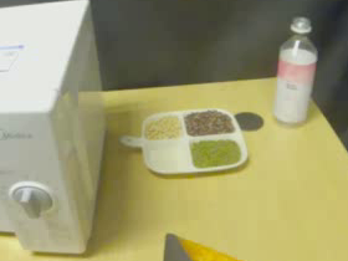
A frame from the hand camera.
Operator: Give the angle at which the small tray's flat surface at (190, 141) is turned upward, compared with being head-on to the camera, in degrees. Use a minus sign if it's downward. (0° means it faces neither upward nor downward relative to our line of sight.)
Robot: 47
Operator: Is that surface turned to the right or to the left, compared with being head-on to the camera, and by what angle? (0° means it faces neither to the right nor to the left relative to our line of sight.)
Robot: Left by 3 deg.
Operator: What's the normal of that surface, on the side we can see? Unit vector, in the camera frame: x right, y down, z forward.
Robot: [-0.06, -0.75, -0.65]
